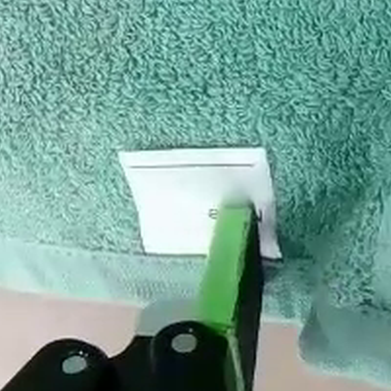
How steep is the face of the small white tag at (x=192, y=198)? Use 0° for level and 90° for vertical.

2°

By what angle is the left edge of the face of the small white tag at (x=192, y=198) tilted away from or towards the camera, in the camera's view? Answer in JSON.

{"direction": "away", "degrees": 21}

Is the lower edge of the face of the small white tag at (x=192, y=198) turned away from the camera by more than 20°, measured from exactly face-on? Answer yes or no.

yes

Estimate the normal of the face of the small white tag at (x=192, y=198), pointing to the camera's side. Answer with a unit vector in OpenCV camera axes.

x=-0.30, y=0.52, z=-0.80

